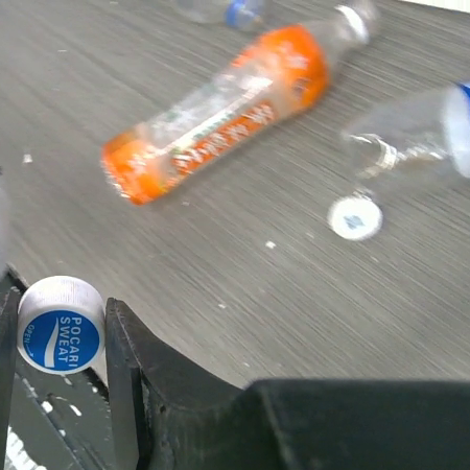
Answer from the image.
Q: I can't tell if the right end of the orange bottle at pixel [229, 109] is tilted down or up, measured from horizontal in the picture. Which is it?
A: up
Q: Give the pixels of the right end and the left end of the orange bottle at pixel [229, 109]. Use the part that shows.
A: [375, 7] and [115, 188]
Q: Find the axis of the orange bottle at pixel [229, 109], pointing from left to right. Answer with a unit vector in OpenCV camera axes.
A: x=0.85, y=-0.52, z=-0.09
